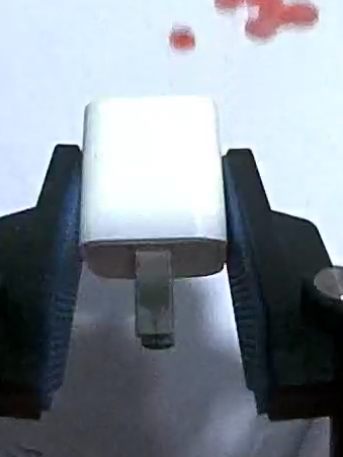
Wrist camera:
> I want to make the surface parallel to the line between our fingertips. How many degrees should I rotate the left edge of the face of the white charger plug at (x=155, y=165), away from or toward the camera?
Turn it toward the camera by 1 degree
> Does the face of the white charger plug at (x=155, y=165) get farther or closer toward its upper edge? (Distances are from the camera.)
Farther
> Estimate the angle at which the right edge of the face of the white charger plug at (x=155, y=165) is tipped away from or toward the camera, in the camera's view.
0 degrees
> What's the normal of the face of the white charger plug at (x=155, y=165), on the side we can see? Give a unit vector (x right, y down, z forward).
[0.02, -0.29, -0.96]
